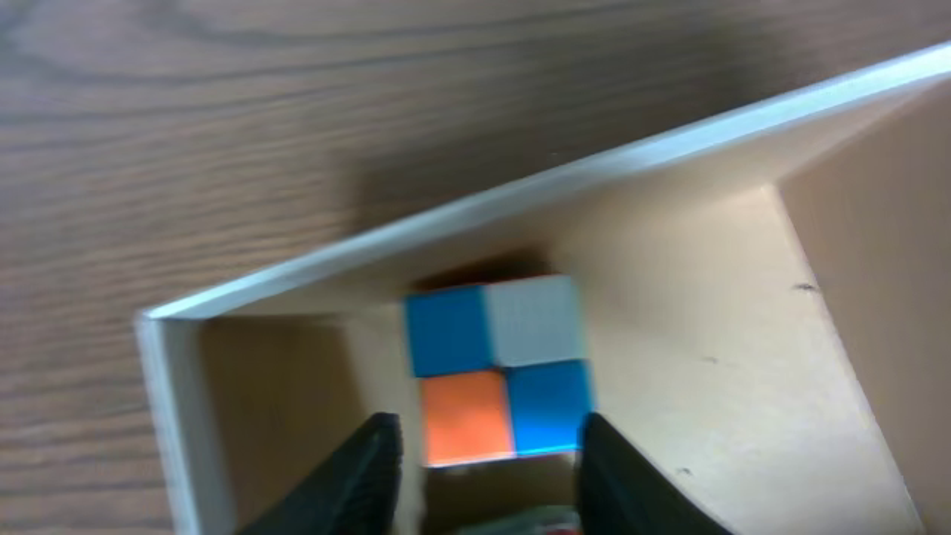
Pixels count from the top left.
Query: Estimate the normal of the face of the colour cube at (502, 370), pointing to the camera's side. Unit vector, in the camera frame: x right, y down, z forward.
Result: (-0.09, -0.14, -0.99)
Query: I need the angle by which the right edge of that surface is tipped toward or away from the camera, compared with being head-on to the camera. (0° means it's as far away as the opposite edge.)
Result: 2° toward the camera.
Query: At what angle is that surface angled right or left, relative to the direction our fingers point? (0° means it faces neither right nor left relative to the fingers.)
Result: 6° left.
